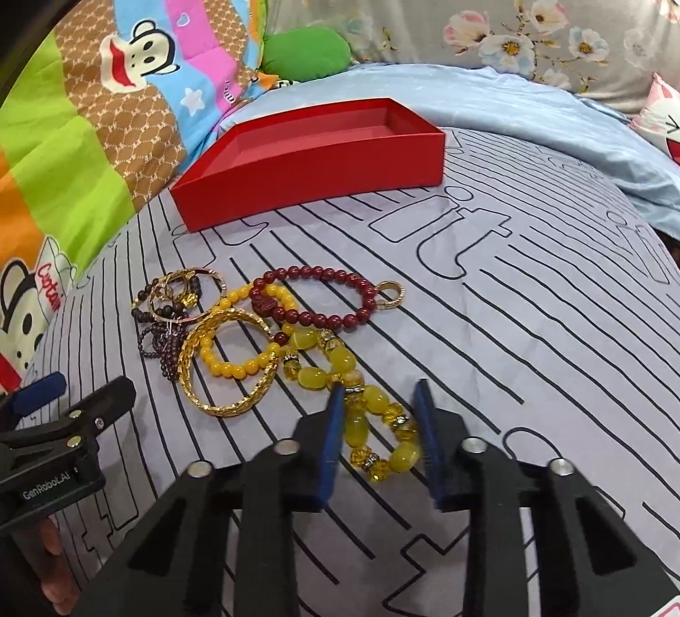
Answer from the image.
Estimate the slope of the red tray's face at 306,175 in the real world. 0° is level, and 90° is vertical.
89°
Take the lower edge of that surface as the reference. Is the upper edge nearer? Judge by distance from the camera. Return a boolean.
true
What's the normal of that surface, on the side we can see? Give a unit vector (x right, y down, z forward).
(0.10, 0.77, -0.63)
